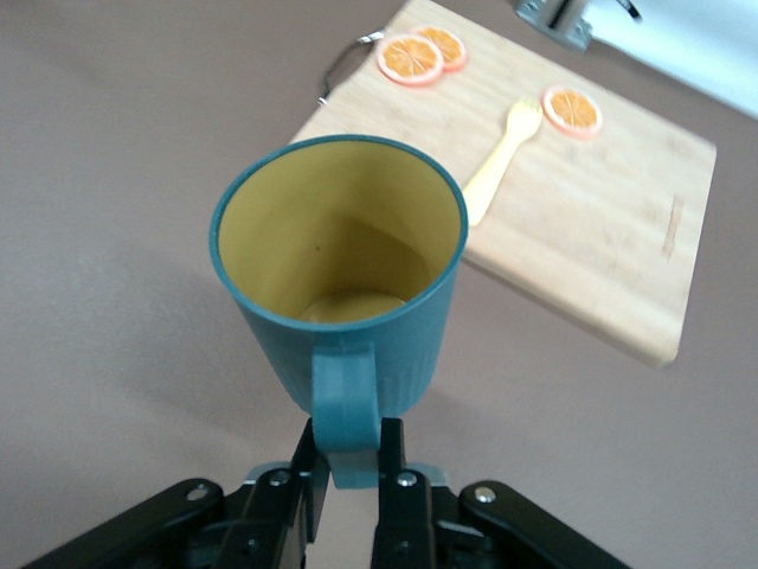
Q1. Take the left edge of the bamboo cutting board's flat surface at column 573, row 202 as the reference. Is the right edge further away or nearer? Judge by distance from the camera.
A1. further away

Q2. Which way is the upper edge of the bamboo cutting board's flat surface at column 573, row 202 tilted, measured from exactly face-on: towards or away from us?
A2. away

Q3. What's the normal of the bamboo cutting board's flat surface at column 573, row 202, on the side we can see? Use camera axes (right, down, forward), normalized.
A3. x=0.17, y=-0.41, z=-0.90

